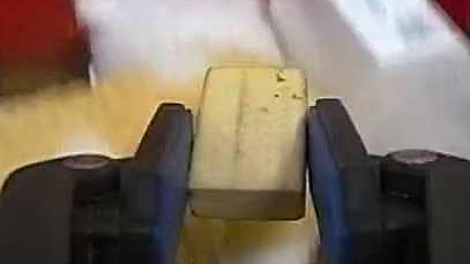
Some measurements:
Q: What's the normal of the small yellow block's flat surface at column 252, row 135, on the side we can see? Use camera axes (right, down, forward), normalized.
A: (-0.08, -0.65, -0.76)
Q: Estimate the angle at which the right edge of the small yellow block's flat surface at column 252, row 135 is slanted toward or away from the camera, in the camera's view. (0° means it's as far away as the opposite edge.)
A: 5° toward
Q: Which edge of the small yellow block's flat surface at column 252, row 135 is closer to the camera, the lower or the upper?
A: lower
